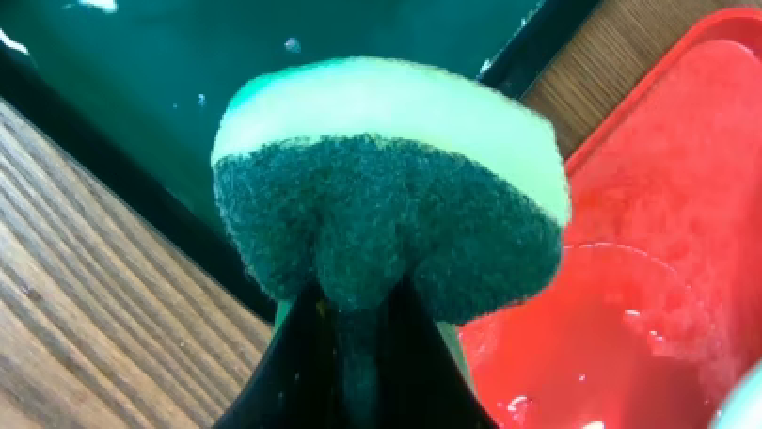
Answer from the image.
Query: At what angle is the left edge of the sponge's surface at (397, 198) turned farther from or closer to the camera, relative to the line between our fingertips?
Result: Farther from the camera by 1°
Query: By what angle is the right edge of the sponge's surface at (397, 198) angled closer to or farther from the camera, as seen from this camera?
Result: Farther from the camera by 2°
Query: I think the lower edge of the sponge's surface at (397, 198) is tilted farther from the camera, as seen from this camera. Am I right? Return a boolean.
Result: True
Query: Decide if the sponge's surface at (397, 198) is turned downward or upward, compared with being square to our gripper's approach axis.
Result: Downward
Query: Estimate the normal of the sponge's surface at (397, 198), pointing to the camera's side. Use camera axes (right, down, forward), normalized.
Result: (0.00, 0.73, -0.69)
